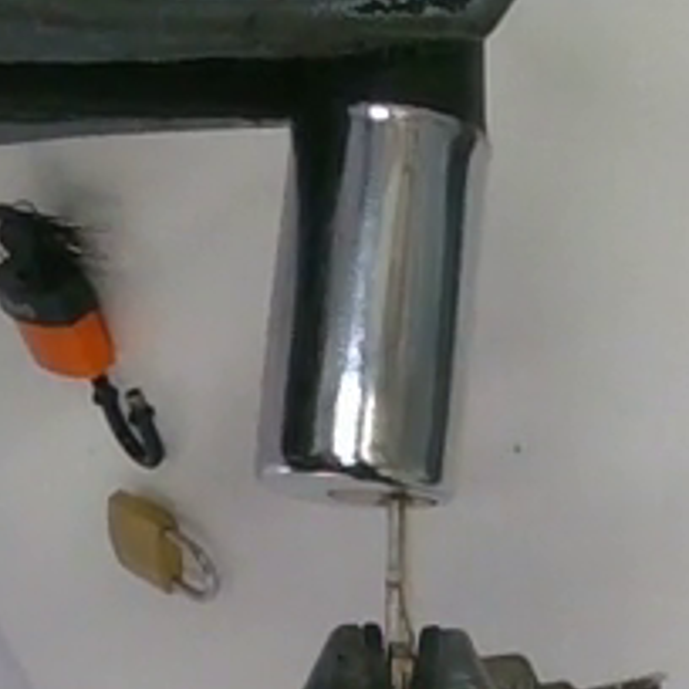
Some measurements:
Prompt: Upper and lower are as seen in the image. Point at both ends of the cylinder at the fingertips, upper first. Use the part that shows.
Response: [389, 103] and [354, 502]

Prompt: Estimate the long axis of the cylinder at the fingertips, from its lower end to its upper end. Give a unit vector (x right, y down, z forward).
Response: (0.09, -0.97, 0.22)

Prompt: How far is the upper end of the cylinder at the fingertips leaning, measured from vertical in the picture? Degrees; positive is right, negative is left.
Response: 5

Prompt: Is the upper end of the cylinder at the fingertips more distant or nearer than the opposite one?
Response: more distant

